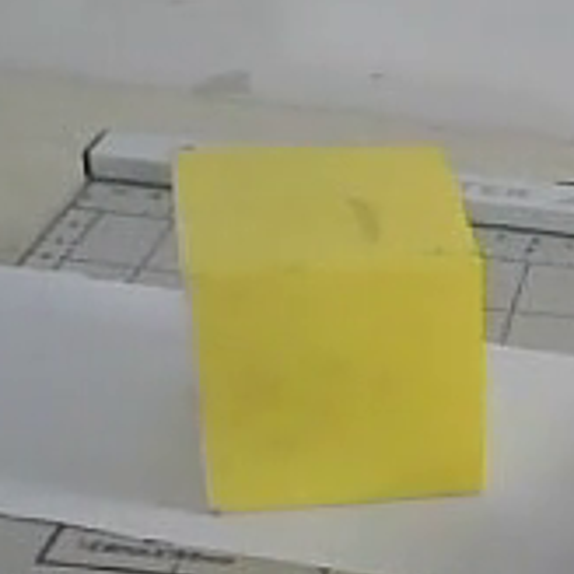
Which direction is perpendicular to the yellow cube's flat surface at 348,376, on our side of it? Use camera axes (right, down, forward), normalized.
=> [0.09, 0.44, -0.89]
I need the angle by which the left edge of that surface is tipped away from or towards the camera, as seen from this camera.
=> Towards by 8°.
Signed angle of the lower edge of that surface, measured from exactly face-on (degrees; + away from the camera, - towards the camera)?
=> 29
